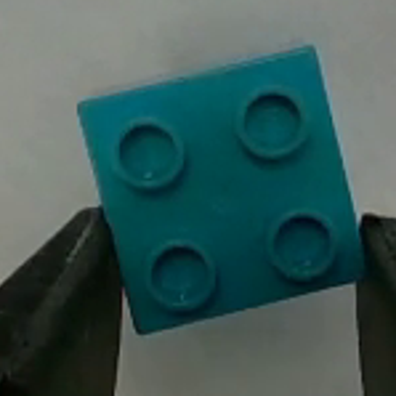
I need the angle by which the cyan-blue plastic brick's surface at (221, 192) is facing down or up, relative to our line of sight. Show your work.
Normal (right, down, forward): [0.00, 0.08, -1.00]
Result: down by 5 degrees
